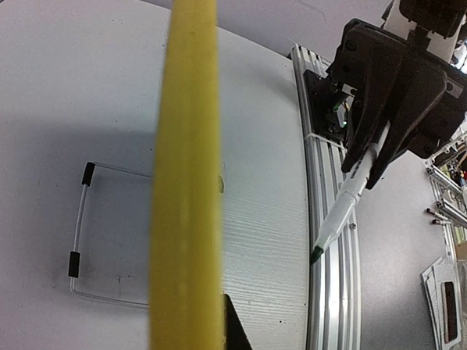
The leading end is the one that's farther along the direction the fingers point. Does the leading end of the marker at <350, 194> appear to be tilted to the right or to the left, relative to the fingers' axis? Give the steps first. Ends: upper <384, 121>; lower <310, 263>
Axis, lower to upper (right, down, forward): [0.61, -0.65, 0.45]
Fingers: [-0.07, -0.45, 0.89]
Result: Right
